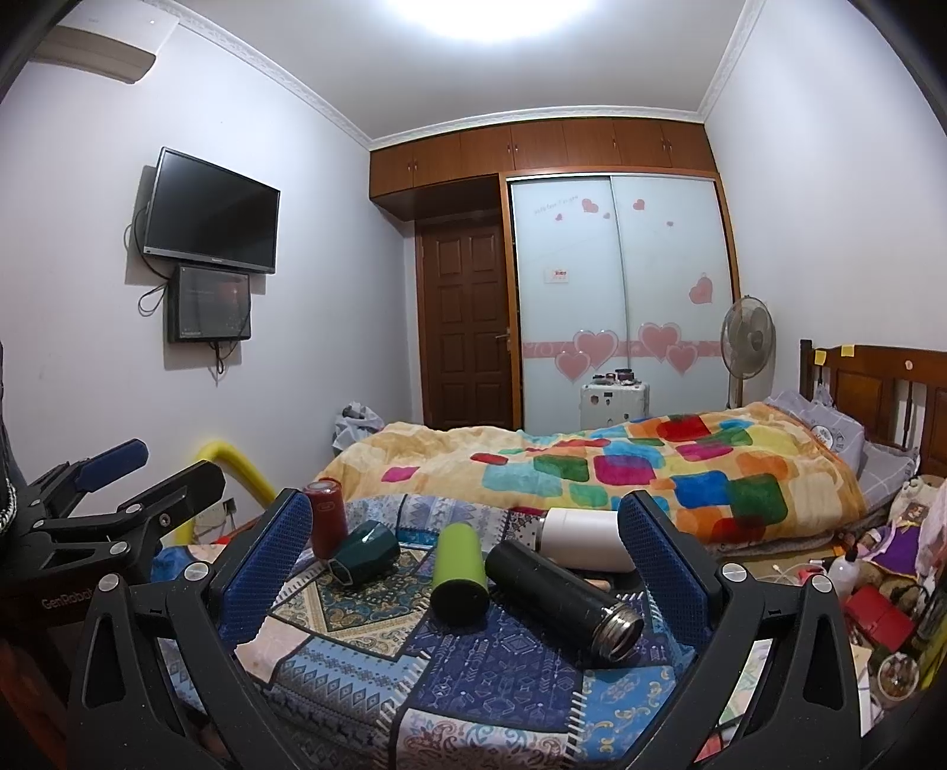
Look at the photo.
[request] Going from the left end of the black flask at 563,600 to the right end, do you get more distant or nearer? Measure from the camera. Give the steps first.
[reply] Ends: right 636,647; left 492,549
Axis, left to right (right, down, forward): (0.50, 0.06, -0.86)
Result: nearer
